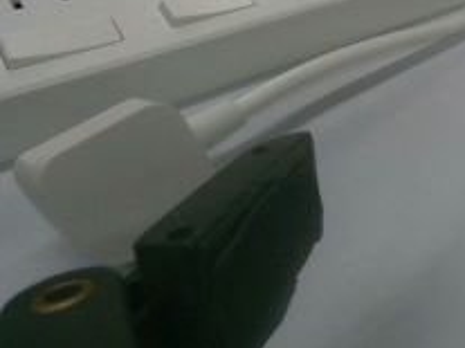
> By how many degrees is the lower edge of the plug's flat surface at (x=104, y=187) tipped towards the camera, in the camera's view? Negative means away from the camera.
-16
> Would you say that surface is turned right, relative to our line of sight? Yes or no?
yes
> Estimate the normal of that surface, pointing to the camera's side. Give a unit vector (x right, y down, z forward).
x=0.50, y=0.25, z=-0.83
